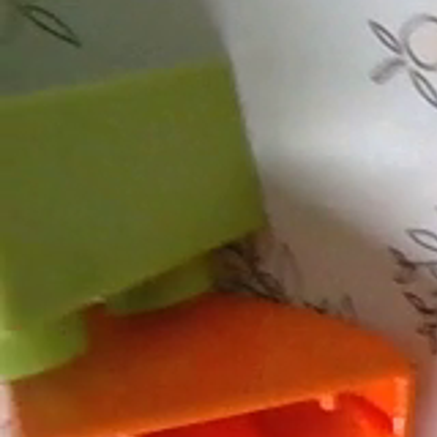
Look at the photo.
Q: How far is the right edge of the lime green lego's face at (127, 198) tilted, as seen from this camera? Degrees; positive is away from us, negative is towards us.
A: 47
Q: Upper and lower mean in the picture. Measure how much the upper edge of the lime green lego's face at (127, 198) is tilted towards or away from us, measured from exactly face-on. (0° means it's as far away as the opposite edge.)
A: 10° away from us.
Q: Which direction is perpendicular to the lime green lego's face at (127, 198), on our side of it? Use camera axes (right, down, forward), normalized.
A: [0.76, -0.12, -0.64]
